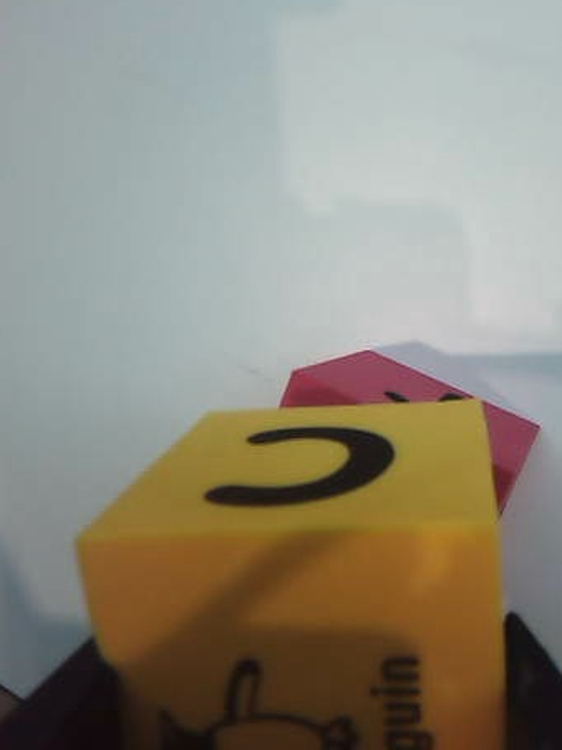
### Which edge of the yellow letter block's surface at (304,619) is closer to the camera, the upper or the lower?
Upper

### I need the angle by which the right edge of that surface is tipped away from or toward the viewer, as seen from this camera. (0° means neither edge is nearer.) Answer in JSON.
{"direction": "toward", "degrees": 11}

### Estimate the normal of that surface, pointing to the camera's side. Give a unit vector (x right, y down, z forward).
[-0.22, 0.08, -0.97]

